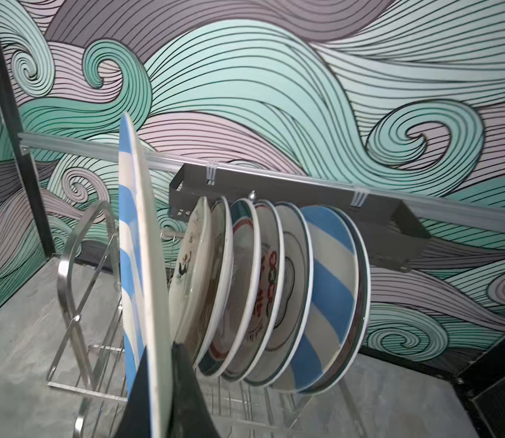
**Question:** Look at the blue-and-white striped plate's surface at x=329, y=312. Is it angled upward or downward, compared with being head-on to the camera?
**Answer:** Up

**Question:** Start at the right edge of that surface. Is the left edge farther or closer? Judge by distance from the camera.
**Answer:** Farther

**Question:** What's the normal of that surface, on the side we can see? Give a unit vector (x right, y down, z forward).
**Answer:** [-0.85, -0.37, -0.37]

